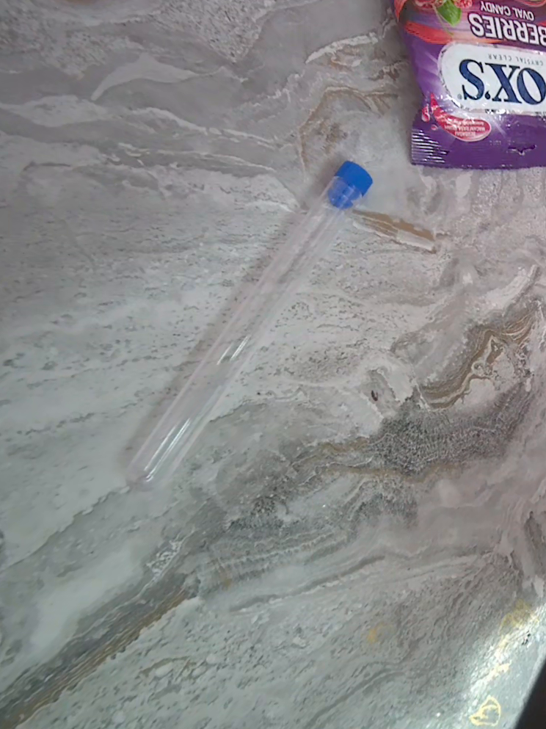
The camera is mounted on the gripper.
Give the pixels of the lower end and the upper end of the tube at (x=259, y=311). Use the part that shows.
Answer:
(x=135, y=485) and (x=361, y=167)
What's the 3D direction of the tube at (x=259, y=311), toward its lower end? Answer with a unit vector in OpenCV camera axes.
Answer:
x=-0.49, y=0.87, z=-0.10
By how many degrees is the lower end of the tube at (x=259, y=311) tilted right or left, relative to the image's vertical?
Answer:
Left by 35 degrees.
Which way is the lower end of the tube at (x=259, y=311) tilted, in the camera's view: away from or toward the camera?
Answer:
Toward the camera.
